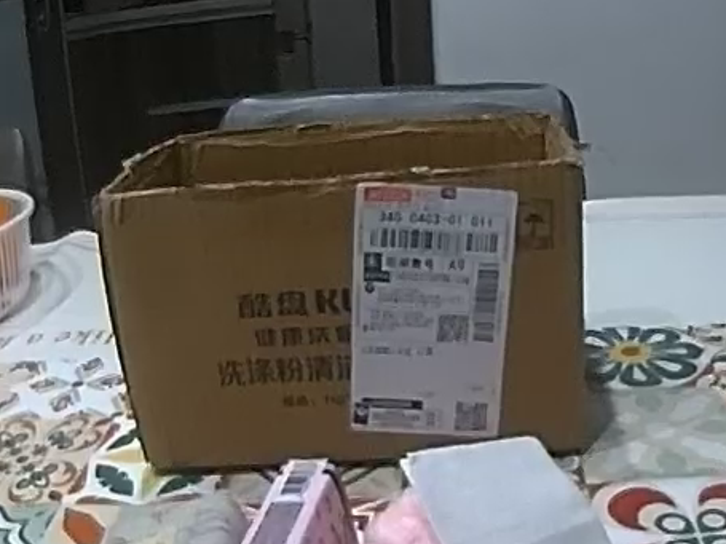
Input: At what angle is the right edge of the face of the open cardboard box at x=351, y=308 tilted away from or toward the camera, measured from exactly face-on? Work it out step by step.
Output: Normal (right, down, forward): [-0.09, 0.33, -0.94]
Result: toward the camera by 6°
